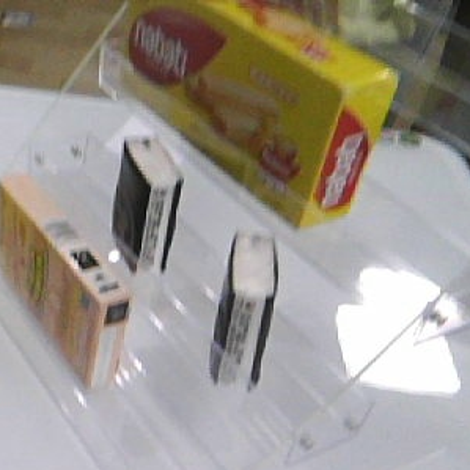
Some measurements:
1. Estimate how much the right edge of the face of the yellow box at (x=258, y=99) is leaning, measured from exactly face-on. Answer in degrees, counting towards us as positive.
50
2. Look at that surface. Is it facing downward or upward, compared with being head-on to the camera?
Down
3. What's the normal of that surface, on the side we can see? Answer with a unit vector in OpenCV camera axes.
(-0.77, 0.24, -0.59)
